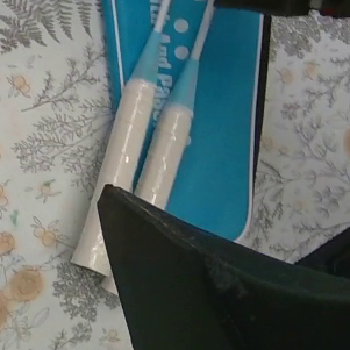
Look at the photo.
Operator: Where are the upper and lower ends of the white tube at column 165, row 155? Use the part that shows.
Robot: column 181, row 104 and column 149, row 204
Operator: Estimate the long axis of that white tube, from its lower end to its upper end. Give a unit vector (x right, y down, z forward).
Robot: [0.29, -0.94, 0.16]
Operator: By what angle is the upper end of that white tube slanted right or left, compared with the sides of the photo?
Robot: 18° right
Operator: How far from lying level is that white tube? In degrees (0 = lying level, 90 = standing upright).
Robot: 1°
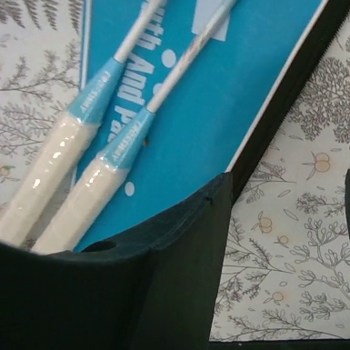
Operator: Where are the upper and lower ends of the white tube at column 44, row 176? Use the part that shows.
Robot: column 80, row 118 and column 3, row 242
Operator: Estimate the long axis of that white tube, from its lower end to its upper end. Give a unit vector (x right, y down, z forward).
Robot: [0.51, -0.70, -0.51]
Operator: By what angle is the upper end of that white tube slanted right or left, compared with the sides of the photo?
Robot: 32° right
